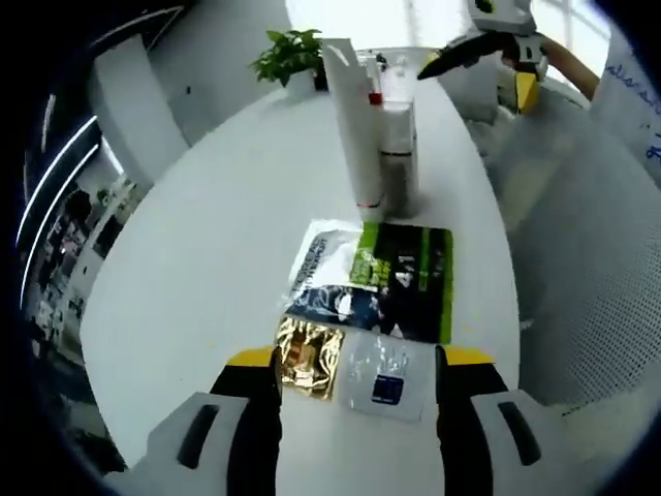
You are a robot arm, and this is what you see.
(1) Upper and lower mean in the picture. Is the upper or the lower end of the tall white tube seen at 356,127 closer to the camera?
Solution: upper
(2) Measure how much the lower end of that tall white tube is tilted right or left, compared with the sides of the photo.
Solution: 11 degrees right
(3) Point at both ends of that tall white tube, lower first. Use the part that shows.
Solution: 373,221 and 337,36
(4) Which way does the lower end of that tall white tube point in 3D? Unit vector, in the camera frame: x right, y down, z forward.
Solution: (0.25, 0.61, 0.75)
